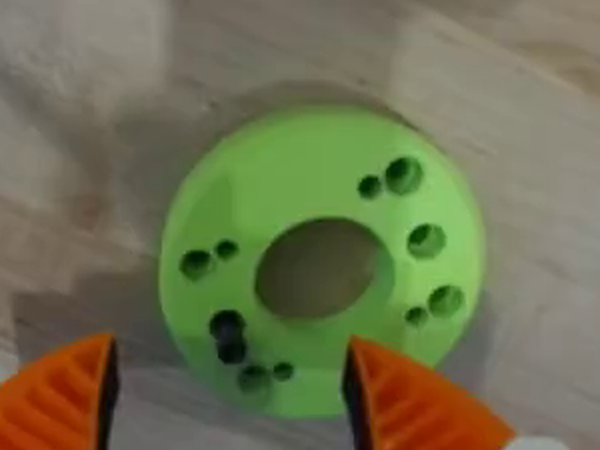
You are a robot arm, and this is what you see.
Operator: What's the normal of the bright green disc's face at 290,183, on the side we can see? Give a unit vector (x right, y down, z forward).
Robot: x=0.16, y=0.27, z=-0.95
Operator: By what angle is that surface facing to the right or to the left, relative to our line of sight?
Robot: Right by 9 degrees
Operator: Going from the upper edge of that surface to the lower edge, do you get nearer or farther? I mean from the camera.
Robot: Farther
